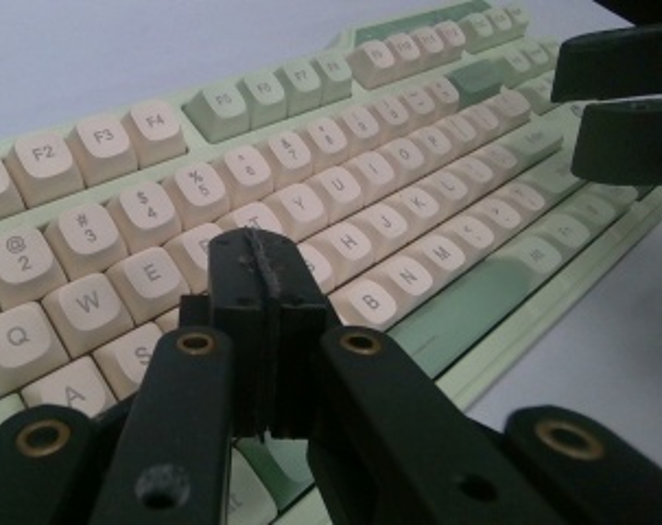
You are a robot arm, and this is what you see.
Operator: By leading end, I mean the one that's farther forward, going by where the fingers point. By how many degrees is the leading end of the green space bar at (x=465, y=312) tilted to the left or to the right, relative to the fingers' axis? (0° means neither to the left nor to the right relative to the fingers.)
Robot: 55° right
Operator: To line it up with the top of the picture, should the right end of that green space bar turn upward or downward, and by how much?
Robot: Turn it 38° down
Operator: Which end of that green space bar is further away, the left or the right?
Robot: Right
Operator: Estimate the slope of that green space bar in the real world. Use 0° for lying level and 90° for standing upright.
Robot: 1°
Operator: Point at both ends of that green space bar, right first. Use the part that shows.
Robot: (x=524, y=265) and (x=410, y=356)
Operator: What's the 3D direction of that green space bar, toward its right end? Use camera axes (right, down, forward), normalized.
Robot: [0.65, -0.37, 0.66]
